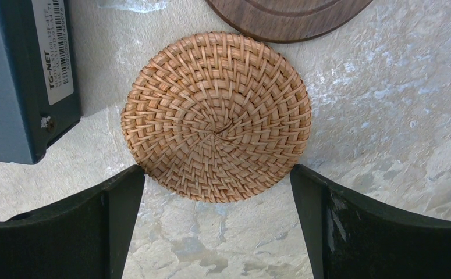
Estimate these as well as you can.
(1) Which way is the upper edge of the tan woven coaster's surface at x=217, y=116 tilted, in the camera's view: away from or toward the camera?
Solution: Toward the camera
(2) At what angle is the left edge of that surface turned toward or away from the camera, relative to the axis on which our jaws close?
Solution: Away from the camera by 1°
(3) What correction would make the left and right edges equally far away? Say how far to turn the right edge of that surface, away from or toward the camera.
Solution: Turn it away from the camera by 2°
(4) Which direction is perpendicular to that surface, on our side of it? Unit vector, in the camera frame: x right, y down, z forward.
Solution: (0.00, 0.44, -0.90)
